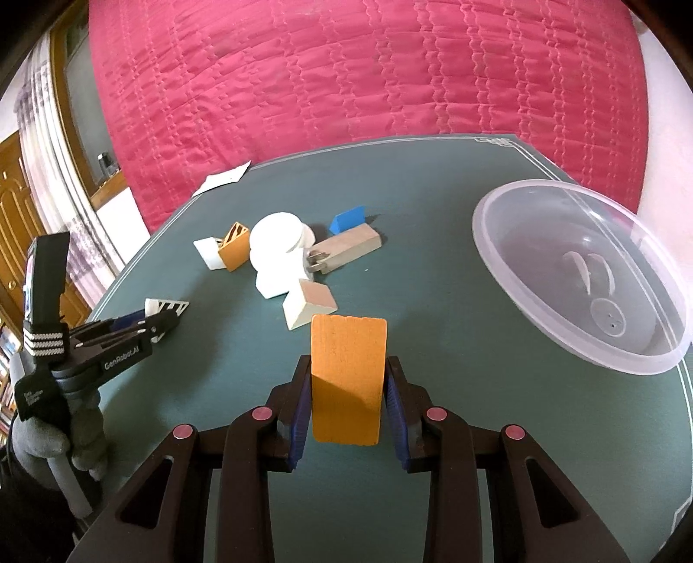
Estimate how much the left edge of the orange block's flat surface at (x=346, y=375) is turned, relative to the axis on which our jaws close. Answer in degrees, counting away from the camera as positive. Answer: 4
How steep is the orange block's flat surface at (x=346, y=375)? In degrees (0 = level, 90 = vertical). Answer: 45°.
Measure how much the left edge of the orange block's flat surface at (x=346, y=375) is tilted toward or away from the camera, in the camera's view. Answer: 4° away from the camera.
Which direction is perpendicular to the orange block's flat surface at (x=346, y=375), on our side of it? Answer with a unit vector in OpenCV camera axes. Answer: (-0.07, -0.04, -1.00)
